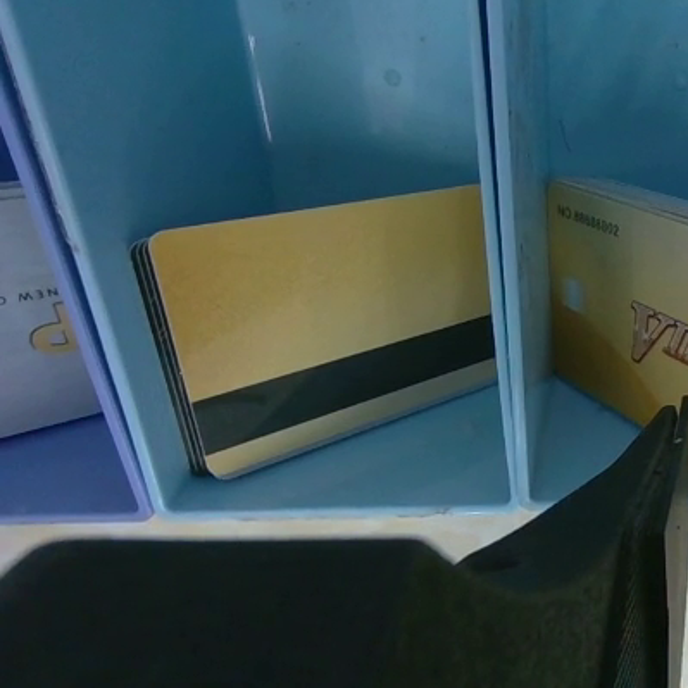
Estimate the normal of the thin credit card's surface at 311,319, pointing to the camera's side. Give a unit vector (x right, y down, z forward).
(0.39, 0.31, -0.87)
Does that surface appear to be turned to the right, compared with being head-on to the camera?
Yes.
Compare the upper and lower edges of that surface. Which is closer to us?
Upper.
